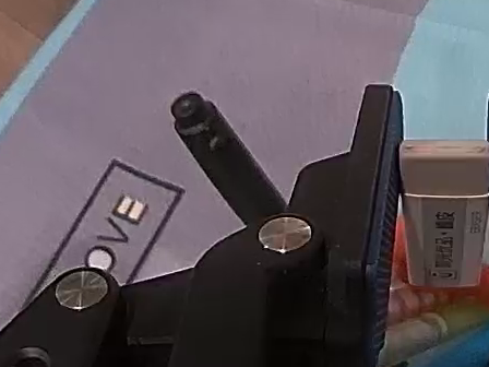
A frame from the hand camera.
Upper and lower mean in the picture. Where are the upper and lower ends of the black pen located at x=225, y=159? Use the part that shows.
x=179, y=95 and x=273, y=222

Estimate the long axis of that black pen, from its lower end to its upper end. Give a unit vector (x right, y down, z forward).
(-0.49, -0.65, -0.58)

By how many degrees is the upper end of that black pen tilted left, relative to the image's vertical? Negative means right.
37

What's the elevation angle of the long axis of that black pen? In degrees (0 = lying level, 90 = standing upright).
66°

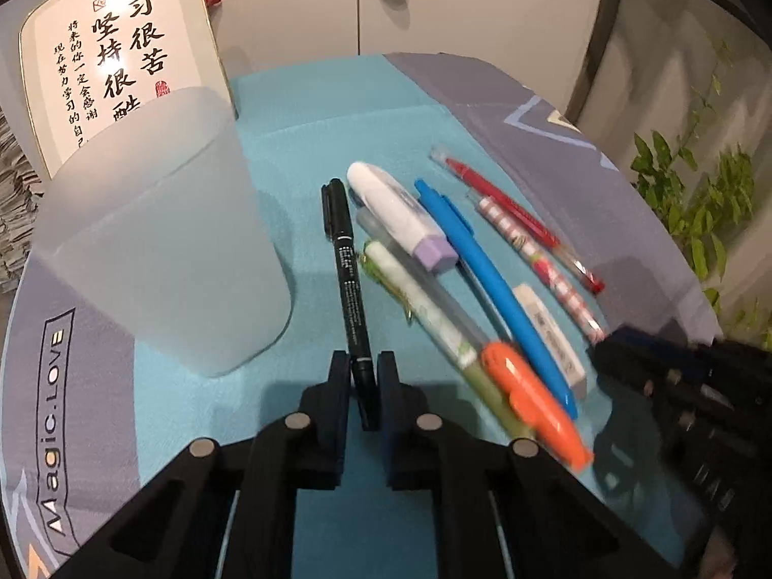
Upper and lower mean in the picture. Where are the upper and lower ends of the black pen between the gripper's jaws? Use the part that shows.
x=331, y=179 and x=374, y=430

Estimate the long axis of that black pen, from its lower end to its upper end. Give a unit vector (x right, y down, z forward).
(-0.20, -0.87, 0.44)

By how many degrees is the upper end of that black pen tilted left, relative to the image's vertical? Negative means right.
10

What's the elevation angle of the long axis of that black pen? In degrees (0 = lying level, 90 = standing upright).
3°

